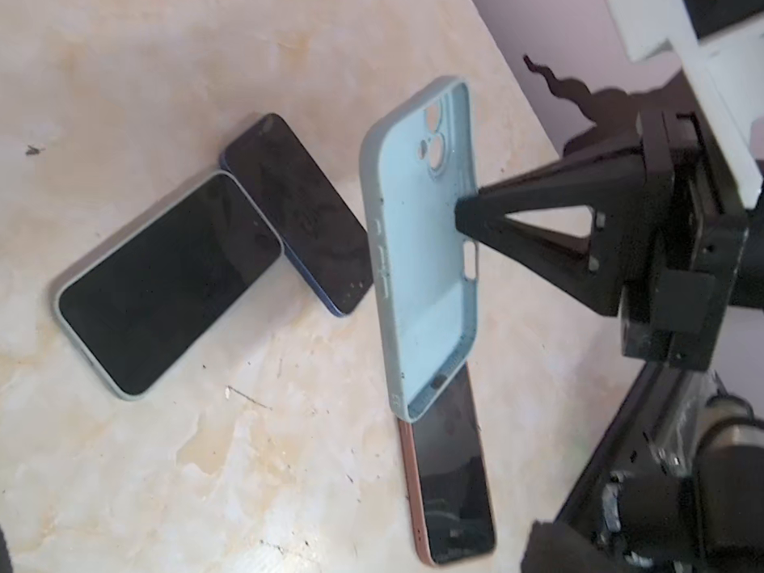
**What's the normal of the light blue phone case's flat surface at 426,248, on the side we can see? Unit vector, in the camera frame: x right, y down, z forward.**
(0.82, 0.21, -0.53)

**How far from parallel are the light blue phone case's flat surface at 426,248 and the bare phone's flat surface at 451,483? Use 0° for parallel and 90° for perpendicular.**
31 deg

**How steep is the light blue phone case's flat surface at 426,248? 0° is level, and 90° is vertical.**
31 deg

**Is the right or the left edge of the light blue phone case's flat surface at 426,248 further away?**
right

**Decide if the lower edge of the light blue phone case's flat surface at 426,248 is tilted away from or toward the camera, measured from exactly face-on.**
away

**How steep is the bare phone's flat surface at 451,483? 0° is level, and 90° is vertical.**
2 deg

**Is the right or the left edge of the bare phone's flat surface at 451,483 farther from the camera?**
right

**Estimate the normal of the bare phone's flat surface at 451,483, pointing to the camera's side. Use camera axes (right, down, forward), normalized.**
(0.65, -0.27, -0.71)

